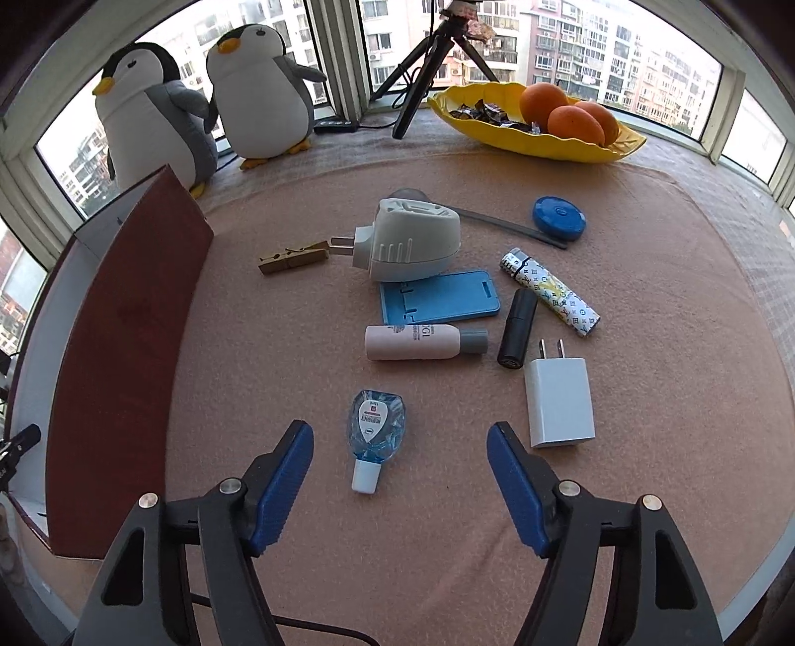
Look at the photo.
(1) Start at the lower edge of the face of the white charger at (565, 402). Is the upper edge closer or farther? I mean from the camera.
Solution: farther
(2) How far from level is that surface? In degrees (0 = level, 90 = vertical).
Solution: 1 deg
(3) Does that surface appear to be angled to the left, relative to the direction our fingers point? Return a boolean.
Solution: true
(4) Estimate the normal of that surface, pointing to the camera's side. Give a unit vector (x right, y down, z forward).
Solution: (-0.11, -0.51, -0.85)
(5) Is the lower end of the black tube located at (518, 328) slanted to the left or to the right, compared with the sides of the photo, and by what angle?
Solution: to the left by 13 deg
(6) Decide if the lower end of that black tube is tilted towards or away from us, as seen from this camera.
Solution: towards us
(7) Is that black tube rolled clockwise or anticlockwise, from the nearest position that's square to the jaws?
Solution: clockwise
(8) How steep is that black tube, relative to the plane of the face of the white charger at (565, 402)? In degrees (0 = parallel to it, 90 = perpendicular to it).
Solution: 1 deg
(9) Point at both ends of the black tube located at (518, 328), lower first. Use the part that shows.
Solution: (508, 368) and (527, 288)
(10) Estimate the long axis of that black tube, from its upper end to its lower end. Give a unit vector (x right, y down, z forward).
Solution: (-0.38, 0.83, -0.42)
